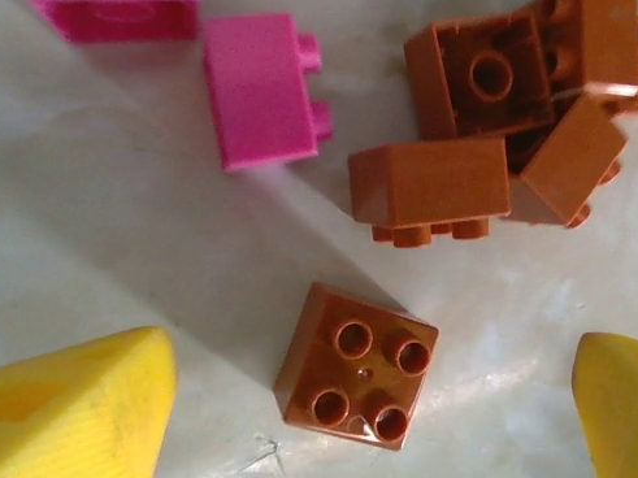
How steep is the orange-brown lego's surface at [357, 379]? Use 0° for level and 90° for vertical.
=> 4 deg
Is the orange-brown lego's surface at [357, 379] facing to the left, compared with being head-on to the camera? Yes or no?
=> no
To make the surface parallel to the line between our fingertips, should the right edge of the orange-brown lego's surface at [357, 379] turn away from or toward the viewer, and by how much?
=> turn it toward the viewer by 16 deg
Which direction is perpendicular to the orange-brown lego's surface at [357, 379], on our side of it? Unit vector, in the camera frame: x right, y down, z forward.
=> (0.18, 0.01, -0.98)
